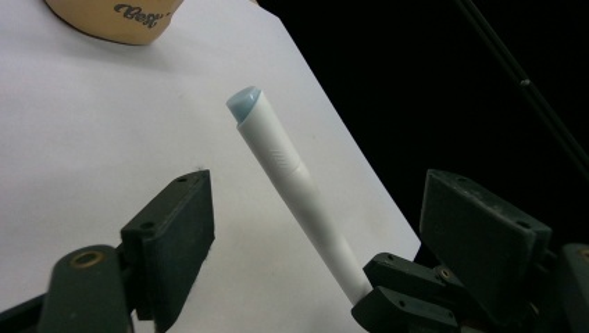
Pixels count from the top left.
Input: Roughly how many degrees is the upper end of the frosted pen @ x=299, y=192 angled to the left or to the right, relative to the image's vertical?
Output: 30° left
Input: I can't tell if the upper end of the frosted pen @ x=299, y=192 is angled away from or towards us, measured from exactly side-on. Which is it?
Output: towards
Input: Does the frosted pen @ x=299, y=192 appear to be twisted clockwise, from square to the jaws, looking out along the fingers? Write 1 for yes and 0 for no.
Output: 0
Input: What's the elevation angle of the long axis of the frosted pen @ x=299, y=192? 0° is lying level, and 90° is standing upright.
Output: 18°
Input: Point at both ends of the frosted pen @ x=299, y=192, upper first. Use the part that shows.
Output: x=240, y=90 and x=361, y=300
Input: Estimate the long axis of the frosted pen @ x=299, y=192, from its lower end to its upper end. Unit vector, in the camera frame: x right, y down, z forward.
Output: [-0.42, -0.76, -0.49]
